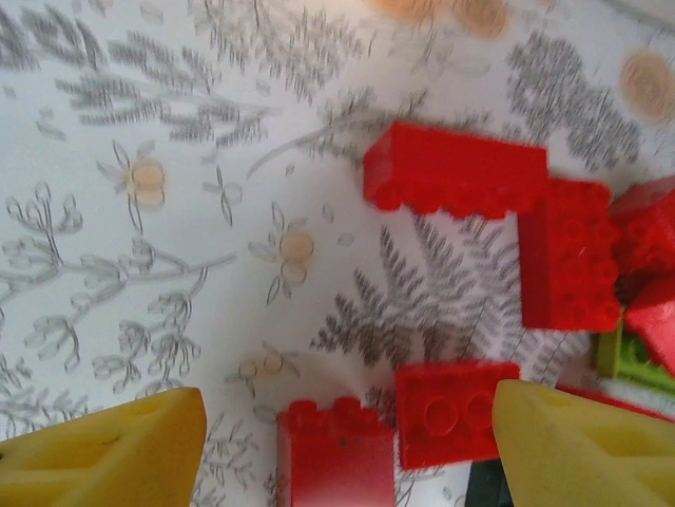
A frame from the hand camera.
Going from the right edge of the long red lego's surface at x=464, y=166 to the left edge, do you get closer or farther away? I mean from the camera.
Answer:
Closer
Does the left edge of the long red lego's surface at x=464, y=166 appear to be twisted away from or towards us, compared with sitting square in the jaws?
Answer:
Towards
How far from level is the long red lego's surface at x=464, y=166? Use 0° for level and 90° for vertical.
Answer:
2°
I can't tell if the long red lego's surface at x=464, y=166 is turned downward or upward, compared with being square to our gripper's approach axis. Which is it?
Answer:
Up
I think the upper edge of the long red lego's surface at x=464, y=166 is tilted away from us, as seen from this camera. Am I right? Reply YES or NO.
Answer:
YES
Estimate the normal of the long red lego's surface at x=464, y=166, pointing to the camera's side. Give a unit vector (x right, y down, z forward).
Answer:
x=0.25, y=-0.10, z=-0.96
